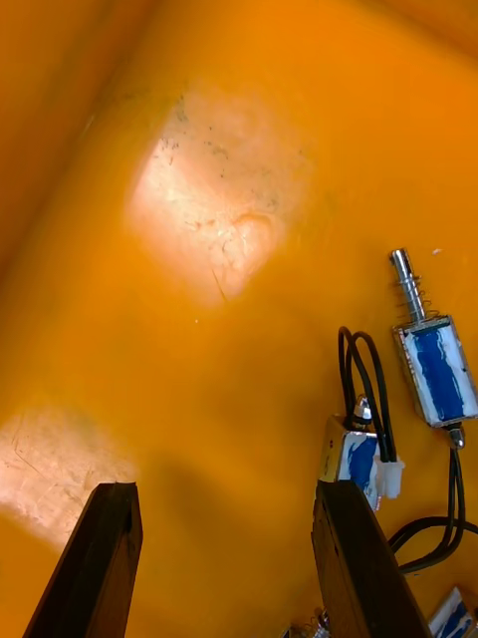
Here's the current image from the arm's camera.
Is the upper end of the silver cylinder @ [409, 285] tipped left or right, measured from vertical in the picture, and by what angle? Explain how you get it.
Ends: upper [397, 249]; lower [420, 322]
Result: Left by 18 deg
